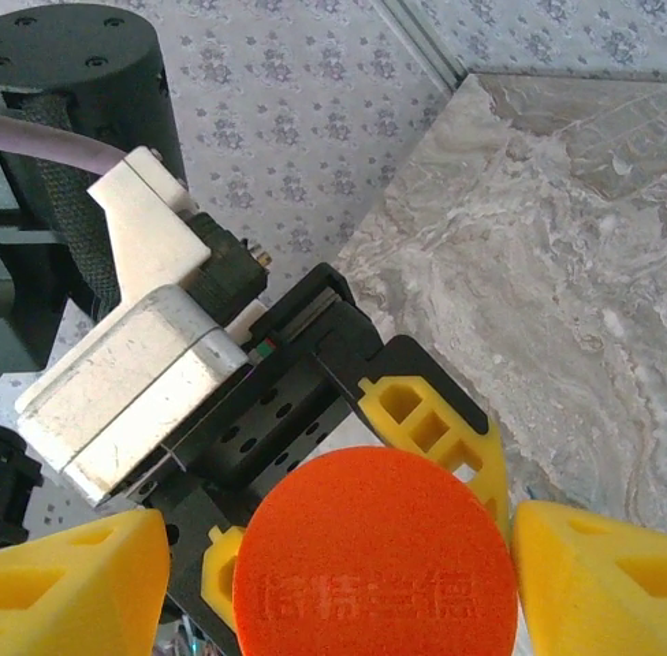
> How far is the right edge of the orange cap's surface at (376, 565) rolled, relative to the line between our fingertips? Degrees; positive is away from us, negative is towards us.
-2
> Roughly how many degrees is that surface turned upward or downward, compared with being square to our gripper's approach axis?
38° upward
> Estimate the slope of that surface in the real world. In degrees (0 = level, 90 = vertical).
45°
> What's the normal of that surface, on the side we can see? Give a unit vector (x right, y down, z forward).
[-0.04, -0.23, -0.97]
